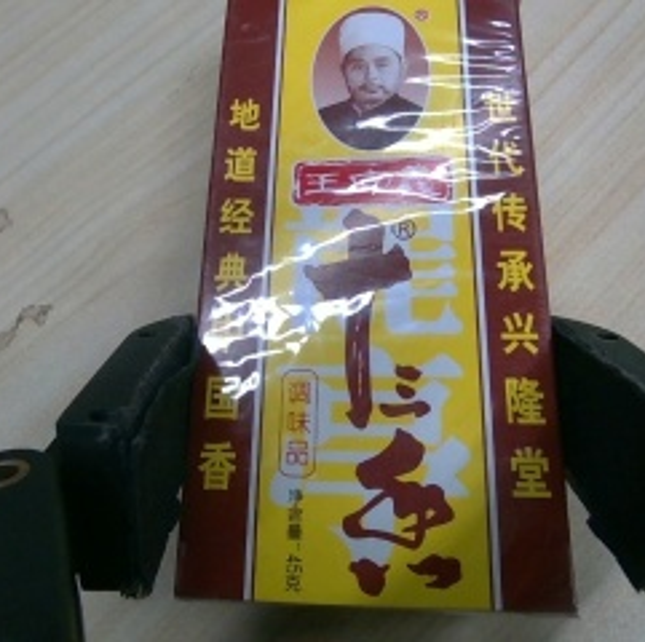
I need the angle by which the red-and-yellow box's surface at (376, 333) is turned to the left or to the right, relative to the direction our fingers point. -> To the left by 3 degrees.
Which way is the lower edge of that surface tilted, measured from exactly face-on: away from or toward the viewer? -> Toward the viewer.
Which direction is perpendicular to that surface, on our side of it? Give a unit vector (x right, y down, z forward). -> (-0.04, -0.30, -0.95)
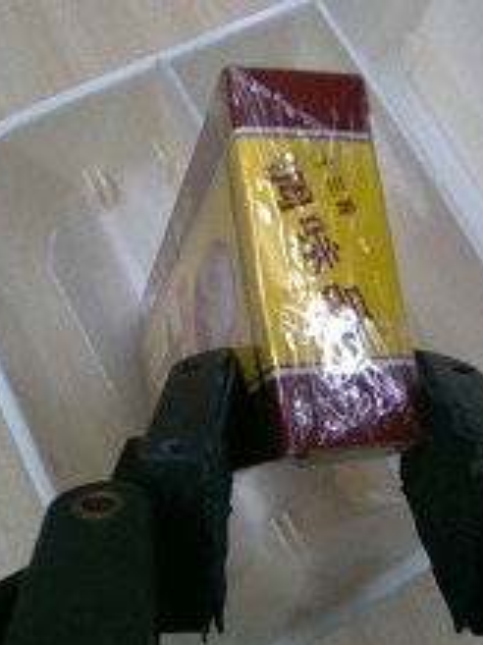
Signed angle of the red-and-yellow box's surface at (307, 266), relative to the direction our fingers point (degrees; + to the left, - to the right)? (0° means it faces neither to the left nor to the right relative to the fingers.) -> -11
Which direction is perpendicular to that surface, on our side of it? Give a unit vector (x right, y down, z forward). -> (0.15, -0.23, -0.96)
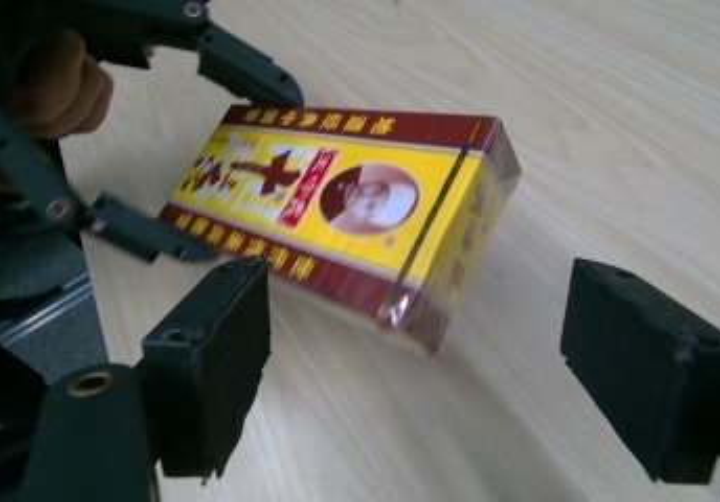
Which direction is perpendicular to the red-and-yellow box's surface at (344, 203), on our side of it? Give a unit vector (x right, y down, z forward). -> (-0.48, -0.44, -0.75)
